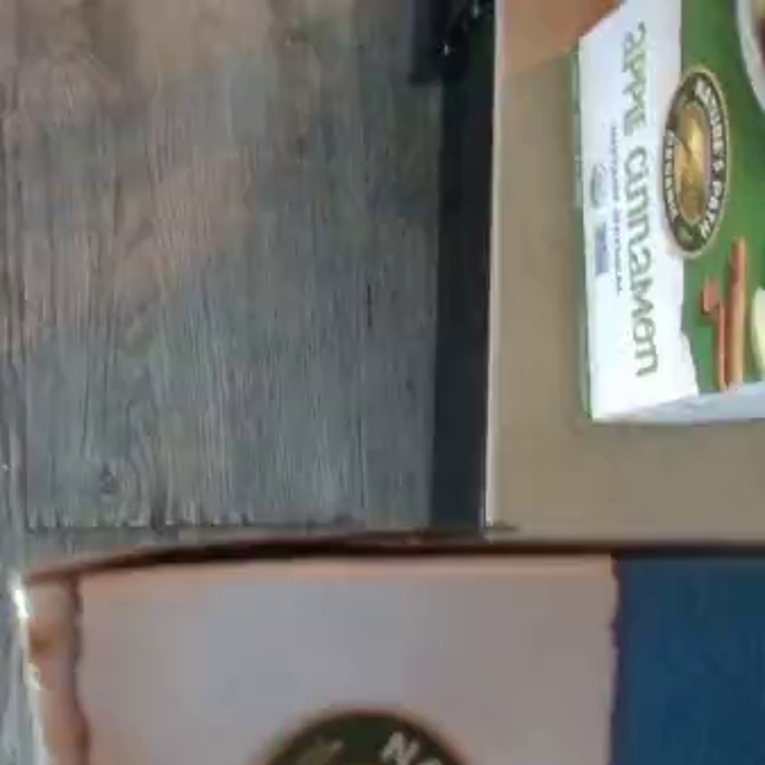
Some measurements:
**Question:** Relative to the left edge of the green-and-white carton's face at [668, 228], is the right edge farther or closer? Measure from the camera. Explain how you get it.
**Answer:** Normal (right, down, forward): (-0.96, 0.03, -0.26)
Result: closer

